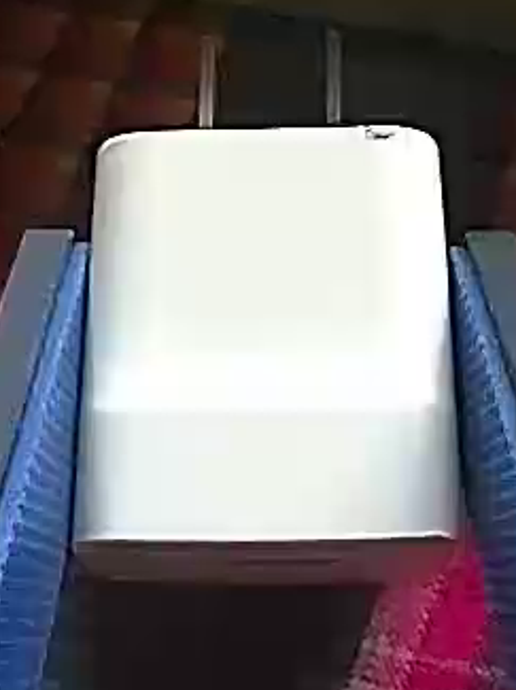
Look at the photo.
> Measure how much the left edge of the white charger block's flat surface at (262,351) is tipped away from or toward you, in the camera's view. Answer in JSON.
{"direction": "away", "degrees": 5}
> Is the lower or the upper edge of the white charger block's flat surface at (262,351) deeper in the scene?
Upper.
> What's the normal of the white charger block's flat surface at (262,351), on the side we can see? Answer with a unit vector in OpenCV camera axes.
(-0.08, -0.33, -0.94)
